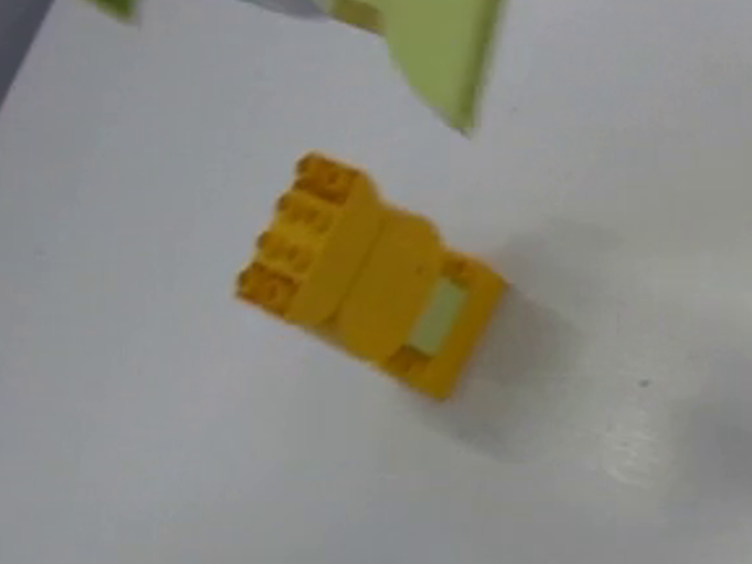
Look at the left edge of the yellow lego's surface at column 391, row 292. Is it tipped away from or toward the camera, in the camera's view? Toward the camera
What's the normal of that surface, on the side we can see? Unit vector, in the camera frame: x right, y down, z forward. x=0.62, y=0.28, z=-0.73
